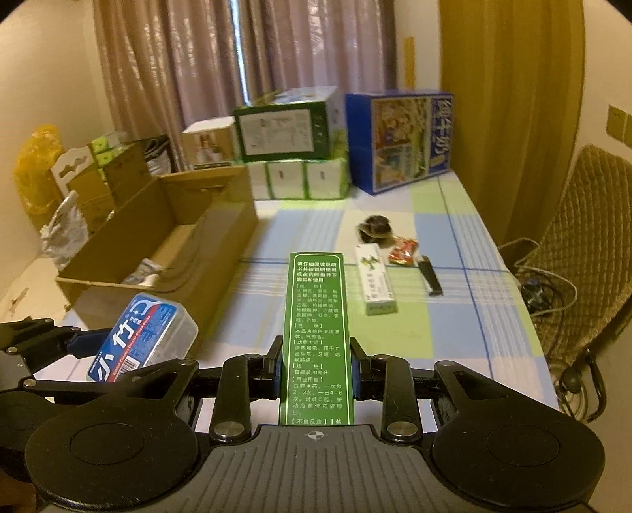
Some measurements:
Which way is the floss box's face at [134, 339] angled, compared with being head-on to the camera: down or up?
up
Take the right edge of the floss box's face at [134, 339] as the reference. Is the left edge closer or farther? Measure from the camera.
farther
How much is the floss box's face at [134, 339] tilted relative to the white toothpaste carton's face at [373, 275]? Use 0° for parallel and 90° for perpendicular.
6°
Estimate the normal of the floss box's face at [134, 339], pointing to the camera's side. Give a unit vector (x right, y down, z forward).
[-0.11, -0.70, -0.70]
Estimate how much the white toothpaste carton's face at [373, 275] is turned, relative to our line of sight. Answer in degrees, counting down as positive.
-47
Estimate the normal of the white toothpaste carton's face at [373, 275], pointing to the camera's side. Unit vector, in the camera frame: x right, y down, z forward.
[-0.10, -0.77, -0.63]
